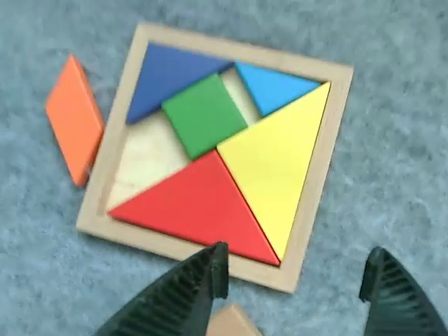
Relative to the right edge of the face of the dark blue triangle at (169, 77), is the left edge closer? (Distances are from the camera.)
Nope
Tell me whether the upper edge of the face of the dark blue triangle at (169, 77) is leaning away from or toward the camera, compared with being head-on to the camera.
Away
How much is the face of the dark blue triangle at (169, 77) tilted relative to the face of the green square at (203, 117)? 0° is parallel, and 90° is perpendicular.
1 degree
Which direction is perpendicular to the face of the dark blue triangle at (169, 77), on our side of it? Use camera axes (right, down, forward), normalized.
(-0.16, -0.14, -0.98)
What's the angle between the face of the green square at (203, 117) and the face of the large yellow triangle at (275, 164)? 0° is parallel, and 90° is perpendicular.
2 degrees
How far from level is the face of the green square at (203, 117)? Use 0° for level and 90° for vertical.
1 degree
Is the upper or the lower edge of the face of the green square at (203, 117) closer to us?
Lower
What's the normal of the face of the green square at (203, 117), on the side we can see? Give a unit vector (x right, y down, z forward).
(-0.16, -0.15, -0.98)
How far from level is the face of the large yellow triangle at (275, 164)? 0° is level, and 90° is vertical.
1 degree
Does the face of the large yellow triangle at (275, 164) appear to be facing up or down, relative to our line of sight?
Up
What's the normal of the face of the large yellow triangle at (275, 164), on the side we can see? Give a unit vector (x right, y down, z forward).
(-0.14, -0.13, -0.98)
